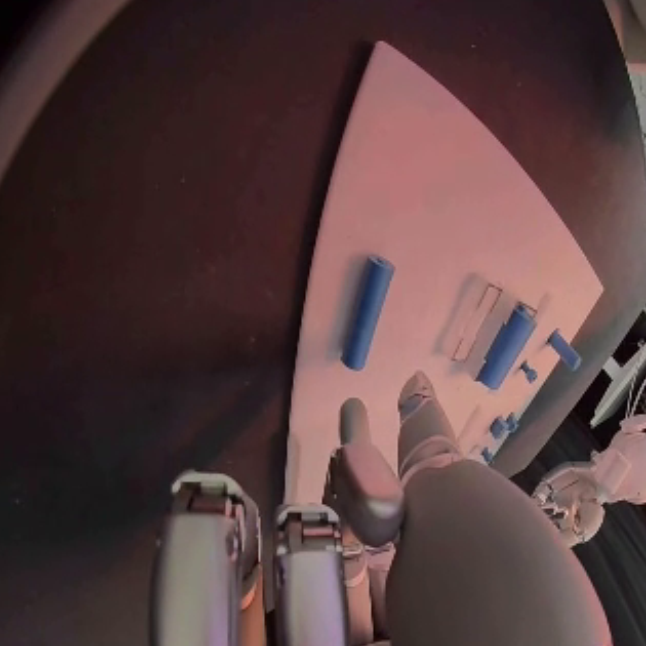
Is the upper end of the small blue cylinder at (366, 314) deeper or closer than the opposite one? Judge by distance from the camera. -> closer
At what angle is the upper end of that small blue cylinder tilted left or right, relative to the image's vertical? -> 16° right
